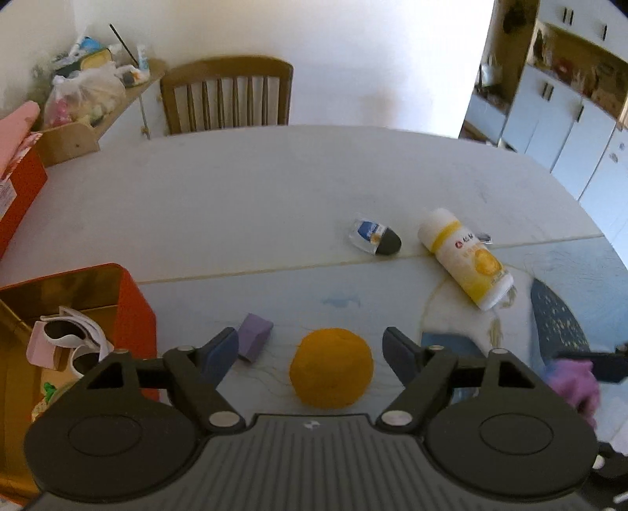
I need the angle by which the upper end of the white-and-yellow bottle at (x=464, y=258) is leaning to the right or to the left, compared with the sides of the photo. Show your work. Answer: Ends: upper (x=427, y=216); lower (x=499, y=302)
Result: 40° left
